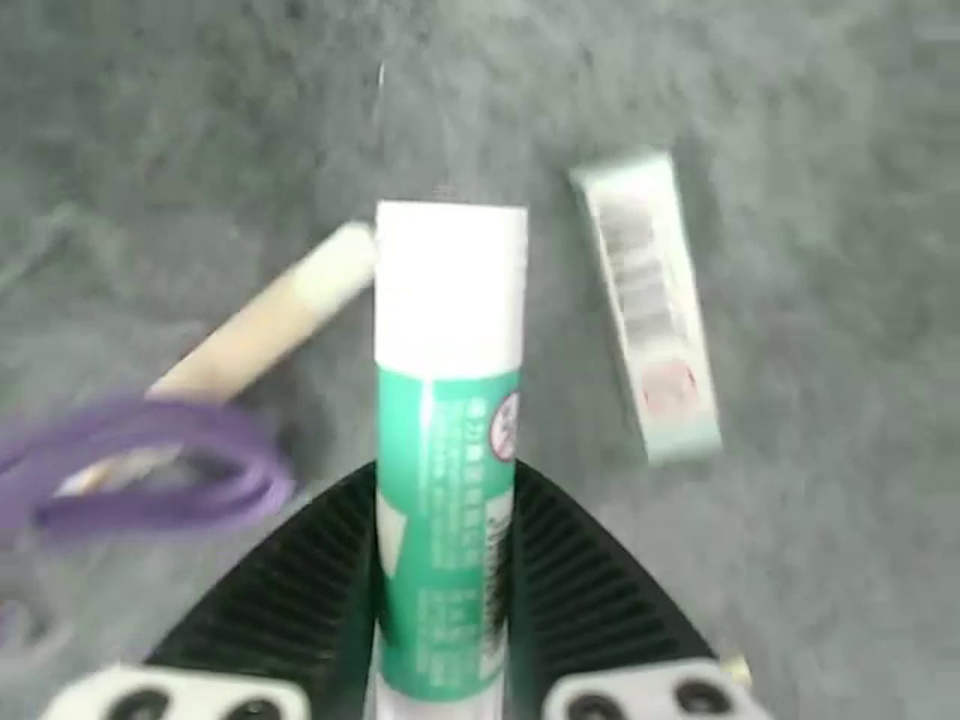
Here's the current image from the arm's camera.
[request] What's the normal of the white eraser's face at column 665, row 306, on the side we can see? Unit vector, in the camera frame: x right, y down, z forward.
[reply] x=0.17, y=0.29, z=-0.94
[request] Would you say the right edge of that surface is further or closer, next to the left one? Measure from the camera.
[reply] Further
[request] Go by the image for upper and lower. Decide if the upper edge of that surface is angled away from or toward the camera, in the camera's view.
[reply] Toward
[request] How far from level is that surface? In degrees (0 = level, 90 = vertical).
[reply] 11°
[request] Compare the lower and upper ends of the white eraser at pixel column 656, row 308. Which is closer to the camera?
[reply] Upper
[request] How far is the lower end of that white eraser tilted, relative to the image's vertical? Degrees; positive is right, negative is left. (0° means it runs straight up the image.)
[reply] 10
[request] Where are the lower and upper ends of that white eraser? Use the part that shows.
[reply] column 683, row 458 and column 629, row 155
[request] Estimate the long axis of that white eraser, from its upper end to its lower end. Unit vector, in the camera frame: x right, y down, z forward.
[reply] x=0.25, y=0.92, z=0.31
